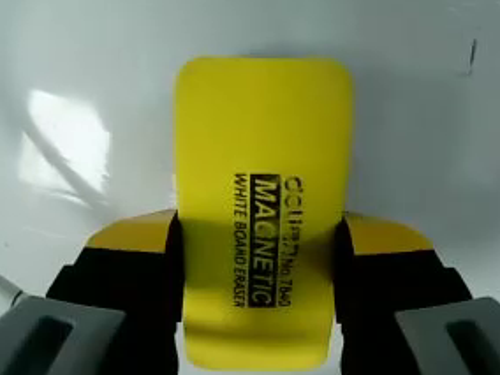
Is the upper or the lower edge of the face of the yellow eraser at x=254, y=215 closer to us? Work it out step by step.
Normal (right, down, forward): (-0.02, 0.24, -0.97)
Result: upper
